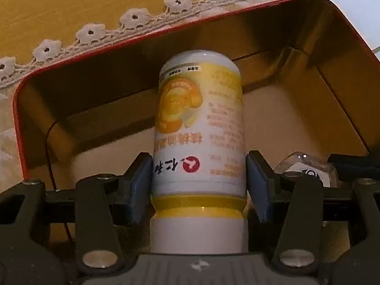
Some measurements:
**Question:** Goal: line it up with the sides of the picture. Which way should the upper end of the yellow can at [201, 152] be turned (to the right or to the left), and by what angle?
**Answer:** Turn it 1° right

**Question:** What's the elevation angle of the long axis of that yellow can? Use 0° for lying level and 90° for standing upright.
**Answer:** 4°

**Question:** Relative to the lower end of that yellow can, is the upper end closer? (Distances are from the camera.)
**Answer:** Nope

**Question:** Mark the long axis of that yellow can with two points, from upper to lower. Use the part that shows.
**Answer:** [199, 50] and [202, 254]

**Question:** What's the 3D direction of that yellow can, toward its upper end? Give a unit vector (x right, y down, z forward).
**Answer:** [0.00, -0.91, 0.42]

